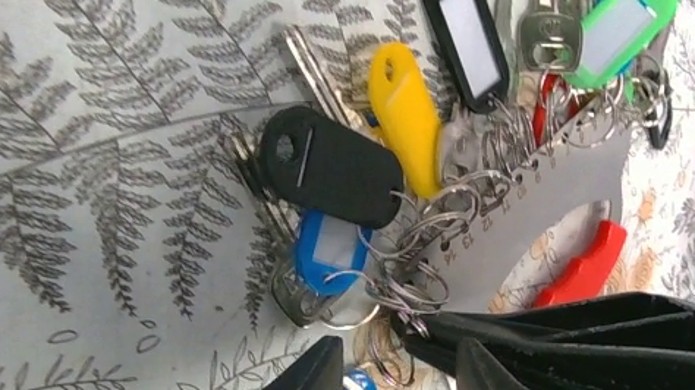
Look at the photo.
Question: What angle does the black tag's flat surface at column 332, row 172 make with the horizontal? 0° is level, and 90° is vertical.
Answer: 2 degrees.

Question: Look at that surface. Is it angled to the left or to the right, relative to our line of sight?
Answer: Right.

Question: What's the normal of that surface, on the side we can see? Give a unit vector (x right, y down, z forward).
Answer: (0.66, 0.11, -0.75)

